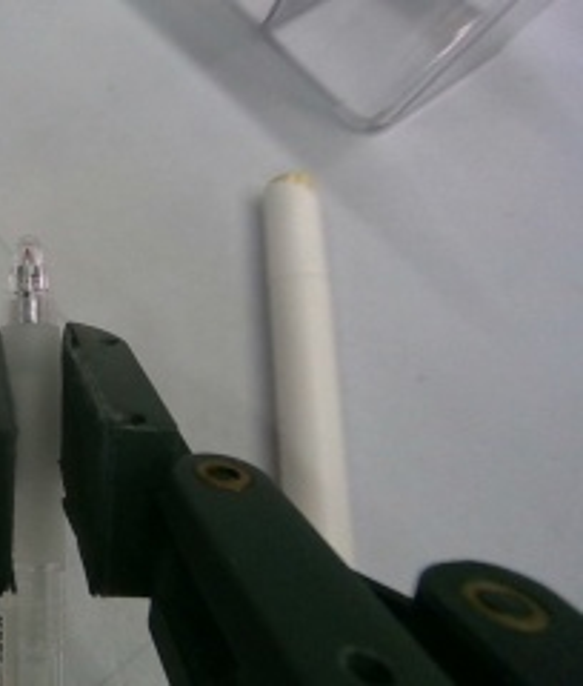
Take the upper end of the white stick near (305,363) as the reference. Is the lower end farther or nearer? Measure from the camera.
Nearer.
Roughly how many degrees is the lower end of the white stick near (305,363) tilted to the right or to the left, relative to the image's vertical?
5° to the right.
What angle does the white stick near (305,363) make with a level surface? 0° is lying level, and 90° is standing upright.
3°.
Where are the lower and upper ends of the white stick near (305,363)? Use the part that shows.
(322,560) and (288,173)
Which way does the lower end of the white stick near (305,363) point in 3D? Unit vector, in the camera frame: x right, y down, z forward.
x=0.07, y=0.97, z=-0.23
